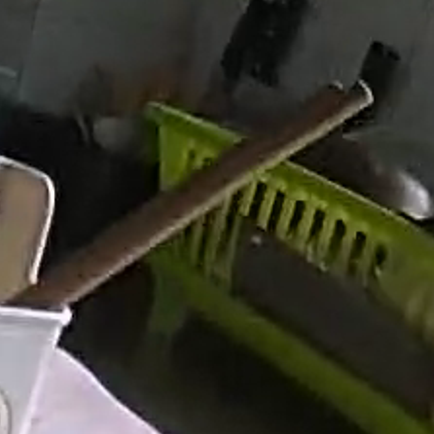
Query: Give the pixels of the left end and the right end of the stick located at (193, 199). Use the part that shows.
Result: (18, 317) and (366, 87)
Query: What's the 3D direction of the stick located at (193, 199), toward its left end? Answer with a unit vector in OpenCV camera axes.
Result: (-0.83, 0.56, 0.01)
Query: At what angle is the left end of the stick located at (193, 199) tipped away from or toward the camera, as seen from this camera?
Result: Away by 1°
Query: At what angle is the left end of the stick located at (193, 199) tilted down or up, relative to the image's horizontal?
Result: Down by 33°
